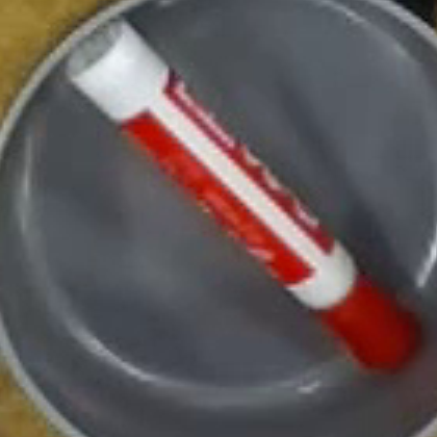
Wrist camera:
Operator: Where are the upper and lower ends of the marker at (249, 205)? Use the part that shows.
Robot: (96, 50) and (405, 362)
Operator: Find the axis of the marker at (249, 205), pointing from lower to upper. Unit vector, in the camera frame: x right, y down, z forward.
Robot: x=-0.62, y=-0.62, z=-0.48
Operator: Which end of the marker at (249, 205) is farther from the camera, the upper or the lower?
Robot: lower
